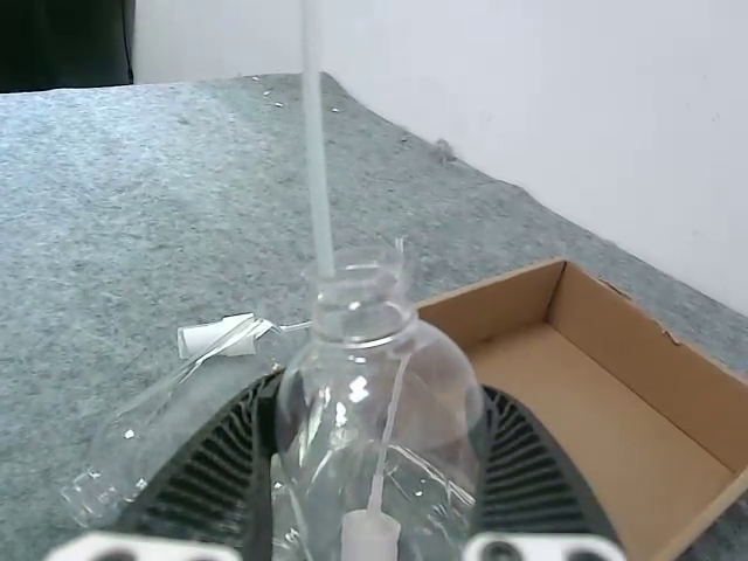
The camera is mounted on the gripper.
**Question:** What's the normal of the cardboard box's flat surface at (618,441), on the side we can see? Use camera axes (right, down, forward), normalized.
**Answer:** [0.14, -0.78, -0.61]

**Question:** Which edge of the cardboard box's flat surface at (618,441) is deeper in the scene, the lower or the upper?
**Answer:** Upper

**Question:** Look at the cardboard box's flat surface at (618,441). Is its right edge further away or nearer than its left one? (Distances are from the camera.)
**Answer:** Further away

